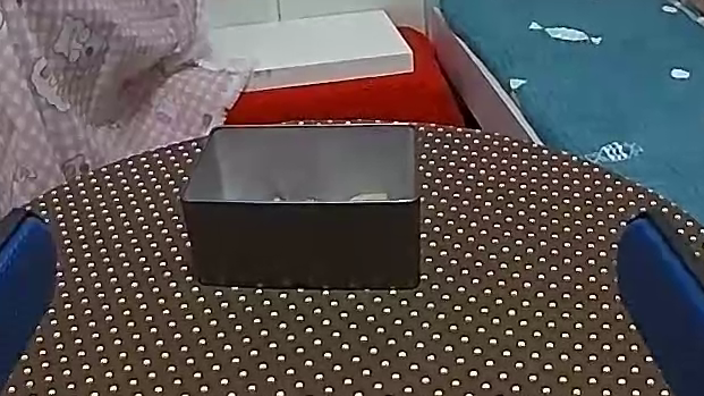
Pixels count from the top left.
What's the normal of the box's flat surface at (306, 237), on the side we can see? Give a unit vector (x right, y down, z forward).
[-0.06, 0.57, -0.82]

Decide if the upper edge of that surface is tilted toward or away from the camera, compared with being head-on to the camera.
Toward

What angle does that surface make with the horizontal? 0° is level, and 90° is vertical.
90 deg

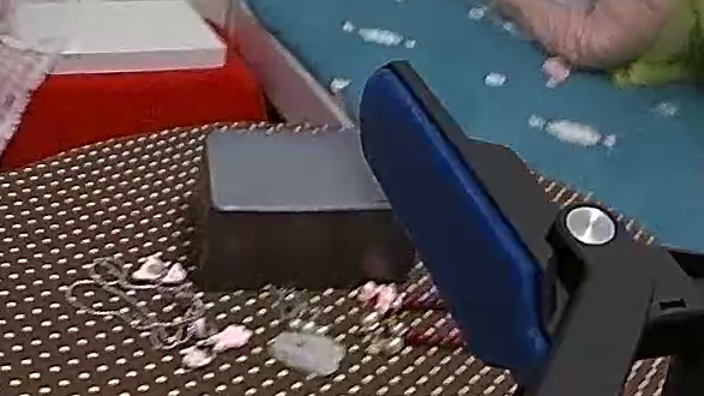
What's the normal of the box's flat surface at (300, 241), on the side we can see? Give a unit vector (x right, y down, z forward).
[0.24, 0.58, -0.78]

